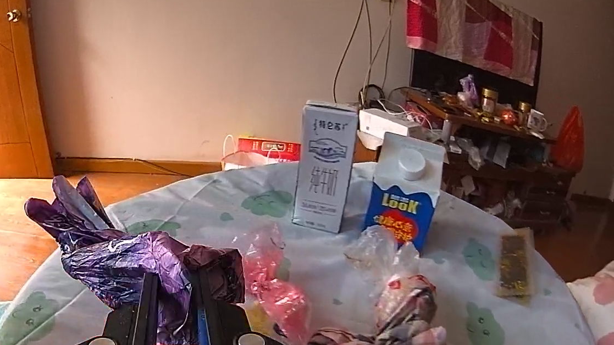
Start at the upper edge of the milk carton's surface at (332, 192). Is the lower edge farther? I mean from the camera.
Yes.

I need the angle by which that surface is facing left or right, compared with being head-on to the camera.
Left by 5°.

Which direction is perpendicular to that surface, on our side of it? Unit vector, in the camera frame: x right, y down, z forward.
x=-0.14, y=0.37, z=-0.92

